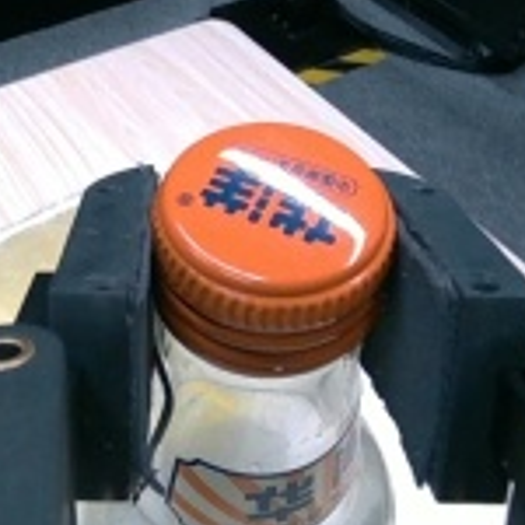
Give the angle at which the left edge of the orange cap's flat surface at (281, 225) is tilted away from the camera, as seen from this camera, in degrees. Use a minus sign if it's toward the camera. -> -8
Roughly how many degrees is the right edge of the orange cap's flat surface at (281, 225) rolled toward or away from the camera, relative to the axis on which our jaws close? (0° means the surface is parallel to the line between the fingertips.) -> 0 degrees
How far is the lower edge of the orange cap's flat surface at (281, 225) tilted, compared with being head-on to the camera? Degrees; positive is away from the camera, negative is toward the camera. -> -46
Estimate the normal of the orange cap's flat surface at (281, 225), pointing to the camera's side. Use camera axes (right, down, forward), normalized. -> x=0.08, y=-0.69, z=-0.72
